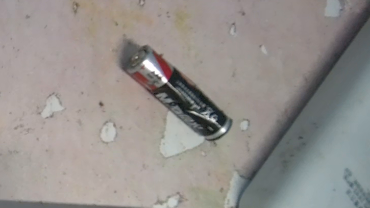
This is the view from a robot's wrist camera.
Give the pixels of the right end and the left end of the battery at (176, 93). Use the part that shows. (223, 135) and (133, 54)
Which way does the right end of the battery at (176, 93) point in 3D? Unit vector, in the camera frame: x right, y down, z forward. (0.60, 0.59, 0.54)
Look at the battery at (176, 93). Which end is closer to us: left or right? The left end.
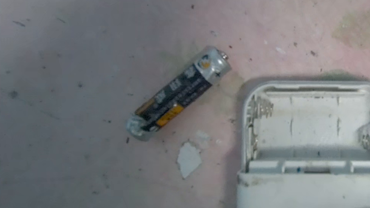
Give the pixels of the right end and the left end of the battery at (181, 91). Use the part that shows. (225, 53) and (132, 134)
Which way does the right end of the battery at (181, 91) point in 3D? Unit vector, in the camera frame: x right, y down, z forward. (0.72, -0.65, -0.25)
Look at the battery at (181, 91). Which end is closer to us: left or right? The right end.
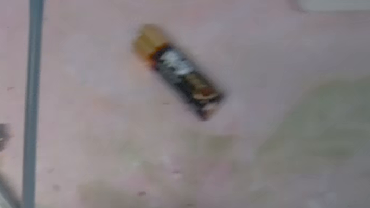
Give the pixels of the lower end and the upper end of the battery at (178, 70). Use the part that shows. (216, 109) and (139, 31)
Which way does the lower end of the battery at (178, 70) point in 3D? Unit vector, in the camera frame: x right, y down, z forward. (0.69, 0.64, -0.34)
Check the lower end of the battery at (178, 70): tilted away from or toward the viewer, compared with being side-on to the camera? Toward the viewer.
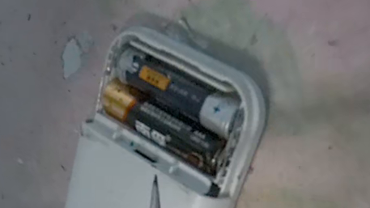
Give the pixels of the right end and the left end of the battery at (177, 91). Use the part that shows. (234, 122) and (118, 59)
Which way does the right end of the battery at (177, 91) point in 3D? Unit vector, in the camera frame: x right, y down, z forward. (0.79, 0.40, -0.46)
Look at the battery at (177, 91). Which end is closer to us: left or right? The right end.
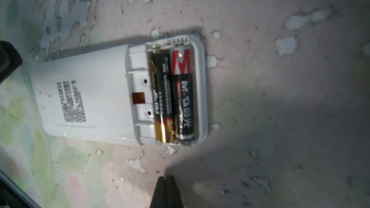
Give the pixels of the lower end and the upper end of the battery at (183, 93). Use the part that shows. (186, 140) and (179, 45)
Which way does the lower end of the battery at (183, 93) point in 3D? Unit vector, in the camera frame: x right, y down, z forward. (0.07, 0.97, 0.23)
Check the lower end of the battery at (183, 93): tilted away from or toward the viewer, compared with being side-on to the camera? Away from the viewer.
